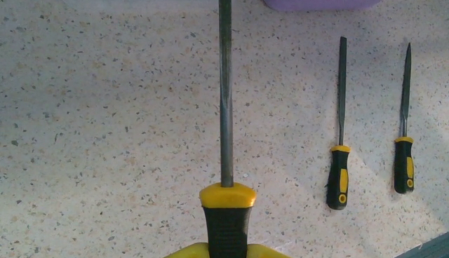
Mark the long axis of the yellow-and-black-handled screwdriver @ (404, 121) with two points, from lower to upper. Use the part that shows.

(402, 193) and (407, 44)

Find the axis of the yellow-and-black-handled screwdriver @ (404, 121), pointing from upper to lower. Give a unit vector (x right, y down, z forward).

x=-0.18, y=0.93, z=-0.32

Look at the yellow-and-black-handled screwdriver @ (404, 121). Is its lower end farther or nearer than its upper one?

Nearer

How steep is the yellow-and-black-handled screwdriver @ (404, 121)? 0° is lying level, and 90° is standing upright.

5 degrees

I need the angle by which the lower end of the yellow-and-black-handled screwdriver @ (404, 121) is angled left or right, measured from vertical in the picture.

Left by 2 degrees

